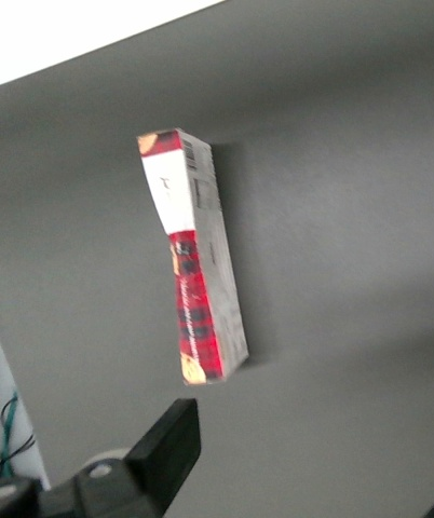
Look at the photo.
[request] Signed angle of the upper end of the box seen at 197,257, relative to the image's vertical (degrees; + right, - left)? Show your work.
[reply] Ends: upper 174,129; lower 221,380
Result: -11
